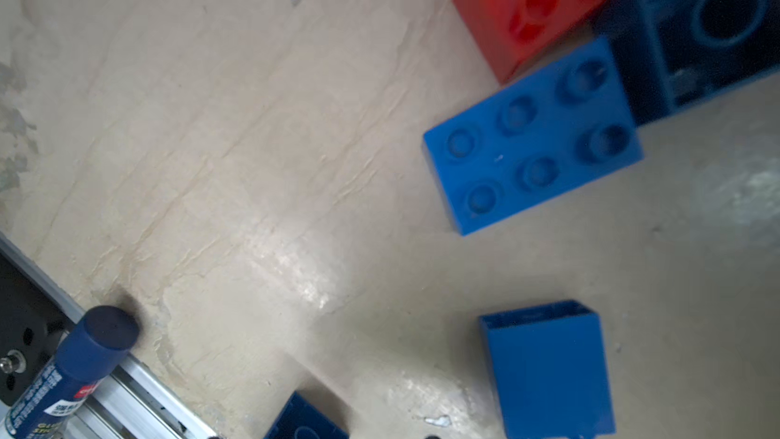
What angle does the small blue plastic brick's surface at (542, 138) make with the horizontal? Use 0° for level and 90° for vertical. 1 deg.
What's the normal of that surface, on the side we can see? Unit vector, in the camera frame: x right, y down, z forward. [-0.06, 0.04, -1.00]
